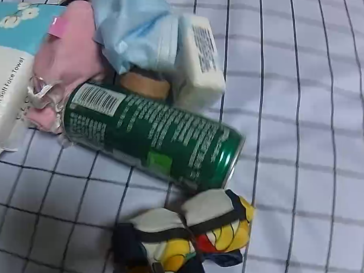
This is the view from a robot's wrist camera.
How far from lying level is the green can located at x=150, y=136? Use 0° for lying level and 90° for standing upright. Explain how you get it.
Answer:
Ends: right x=233, y=170; left x=65, y=105
Axis, left to right (right, down, forward): x=0.91, y=0.36, z=-0.22
Up: x=-0.01, y=-0.32, z=-0.95
Result: 5 degrees.
